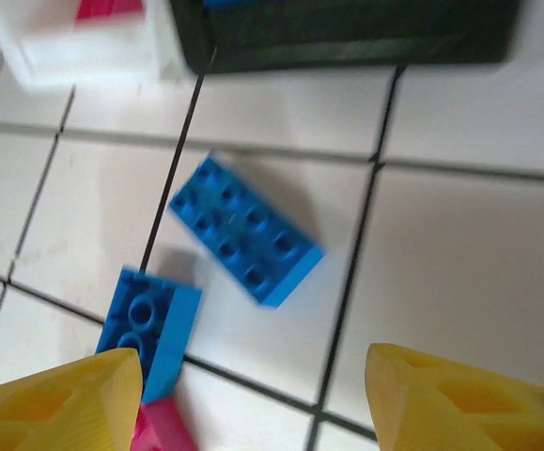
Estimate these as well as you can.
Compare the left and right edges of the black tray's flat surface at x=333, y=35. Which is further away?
Left.

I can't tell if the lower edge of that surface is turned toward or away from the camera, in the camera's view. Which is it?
Away.

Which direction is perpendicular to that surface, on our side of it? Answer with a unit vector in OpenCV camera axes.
x=-0.39, y=0.54, z=-0.75

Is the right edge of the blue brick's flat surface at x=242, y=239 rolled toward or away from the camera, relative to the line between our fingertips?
Toward.

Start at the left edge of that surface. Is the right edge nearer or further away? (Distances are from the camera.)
Nearer.

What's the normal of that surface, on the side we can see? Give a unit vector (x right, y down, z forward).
x=-0.36, y=-0.22, z=-0.91

